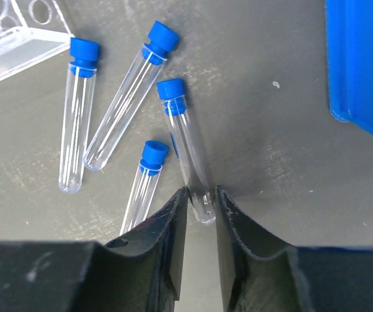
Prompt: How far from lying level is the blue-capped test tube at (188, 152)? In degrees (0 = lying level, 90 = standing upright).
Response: 3°

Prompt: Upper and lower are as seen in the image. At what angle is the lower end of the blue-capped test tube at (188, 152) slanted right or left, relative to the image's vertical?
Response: Right by 16°

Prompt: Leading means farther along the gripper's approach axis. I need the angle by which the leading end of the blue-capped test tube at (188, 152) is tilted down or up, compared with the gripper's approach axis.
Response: Up by 63°

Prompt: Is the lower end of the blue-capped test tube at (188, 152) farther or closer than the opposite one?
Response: Farther

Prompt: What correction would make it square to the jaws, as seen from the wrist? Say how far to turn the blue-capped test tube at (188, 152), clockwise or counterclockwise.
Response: Turn it clockwise by 15°

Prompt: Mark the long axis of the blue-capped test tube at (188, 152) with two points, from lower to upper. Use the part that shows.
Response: (208, 224) and (168, 79)

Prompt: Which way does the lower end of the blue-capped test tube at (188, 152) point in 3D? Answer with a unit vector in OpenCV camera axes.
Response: (0.25, 0.90, 0.35)

